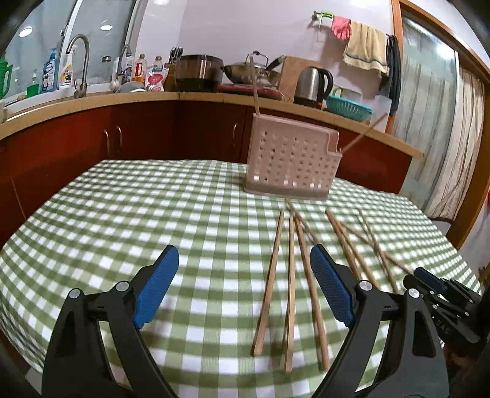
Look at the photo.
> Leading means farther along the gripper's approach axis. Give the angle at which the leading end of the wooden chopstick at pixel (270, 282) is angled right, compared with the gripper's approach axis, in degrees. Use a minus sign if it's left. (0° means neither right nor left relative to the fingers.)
14
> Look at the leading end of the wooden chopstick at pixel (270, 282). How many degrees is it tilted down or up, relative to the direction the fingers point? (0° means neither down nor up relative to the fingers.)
up by 12°
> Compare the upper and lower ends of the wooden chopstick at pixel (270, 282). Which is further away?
the upper end
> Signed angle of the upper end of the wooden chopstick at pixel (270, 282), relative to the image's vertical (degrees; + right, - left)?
10
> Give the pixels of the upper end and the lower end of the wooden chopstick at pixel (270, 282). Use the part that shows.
(281, 208) and (255, 355)
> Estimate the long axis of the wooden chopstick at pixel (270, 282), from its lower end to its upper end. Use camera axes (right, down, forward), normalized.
[0.23, -0.45, 0.86]
